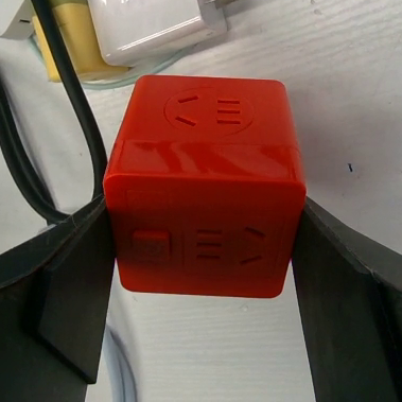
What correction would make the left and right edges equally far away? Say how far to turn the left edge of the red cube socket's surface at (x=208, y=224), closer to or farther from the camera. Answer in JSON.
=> {"turn": "closer", "degrees": 6}
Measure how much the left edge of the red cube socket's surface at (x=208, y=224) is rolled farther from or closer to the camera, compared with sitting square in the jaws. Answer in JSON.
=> {"direction": "farther", "degrees": 4}
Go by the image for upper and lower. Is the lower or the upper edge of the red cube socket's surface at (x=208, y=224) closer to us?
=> The upper edge.
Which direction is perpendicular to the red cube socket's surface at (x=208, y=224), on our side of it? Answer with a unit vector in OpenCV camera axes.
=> x=-0.09, y=0.66, z=-0.75
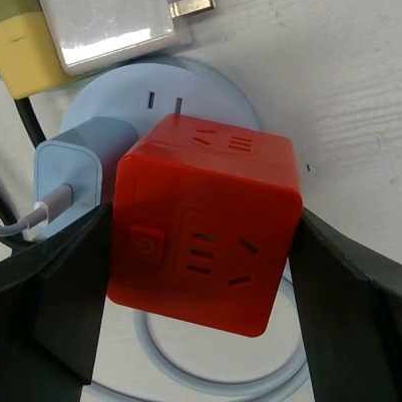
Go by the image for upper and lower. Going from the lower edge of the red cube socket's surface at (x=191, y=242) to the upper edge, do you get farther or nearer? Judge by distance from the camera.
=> Nearer.
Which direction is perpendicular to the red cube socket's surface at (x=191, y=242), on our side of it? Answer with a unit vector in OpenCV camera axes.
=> x=-0.13, y=0.39, z=-0.91
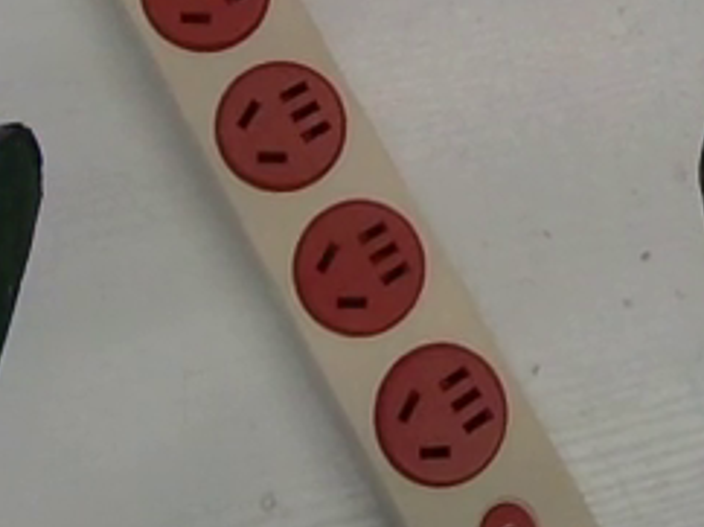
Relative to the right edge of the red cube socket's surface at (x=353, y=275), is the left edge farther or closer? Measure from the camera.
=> Closer.
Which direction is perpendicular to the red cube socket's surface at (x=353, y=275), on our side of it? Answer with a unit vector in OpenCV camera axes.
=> x=0.18, y=-0.03, z=-0.98
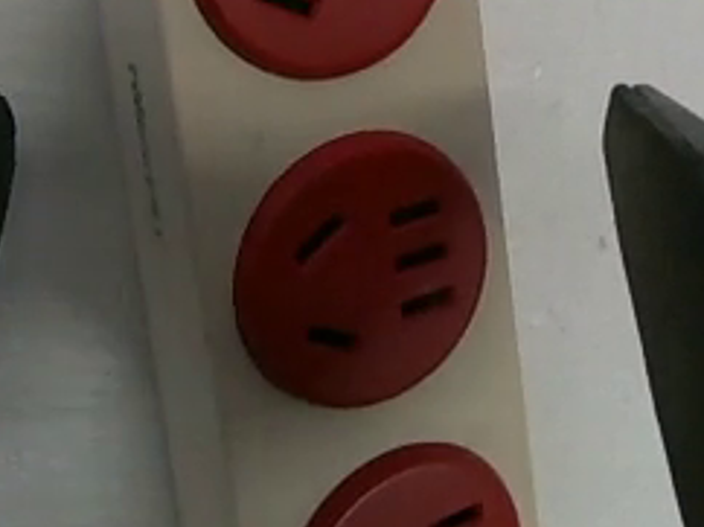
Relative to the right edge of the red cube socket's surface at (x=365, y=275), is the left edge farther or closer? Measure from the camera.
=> Closer.
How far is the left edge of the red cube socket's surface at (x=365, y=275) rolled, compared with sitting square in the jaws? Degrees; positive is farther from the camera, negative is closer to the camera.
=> -27
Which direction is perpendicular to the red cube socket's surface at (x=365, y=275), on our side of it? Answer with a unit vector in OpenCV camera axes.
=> x=0.45, y=0.31, z=-0.84
